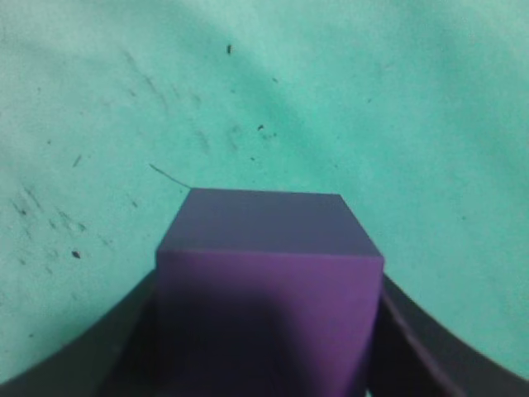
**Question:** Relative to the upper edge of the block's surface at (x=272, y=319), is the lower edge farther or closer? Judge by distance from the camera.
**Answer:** Farther

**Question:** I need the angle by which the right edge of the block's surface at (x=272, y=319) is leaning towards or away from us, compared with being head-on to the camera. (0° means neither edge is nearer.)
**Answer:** Away from us by 7 degrees

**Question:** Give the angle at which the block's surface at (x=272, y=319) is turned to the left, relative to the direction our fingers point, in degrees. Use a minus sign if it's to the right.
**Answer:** -4

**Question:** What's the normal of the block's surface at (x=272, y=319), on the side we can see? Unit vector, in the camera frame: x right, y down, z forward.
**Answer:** x=0.09, y=0.19, z=-0.98

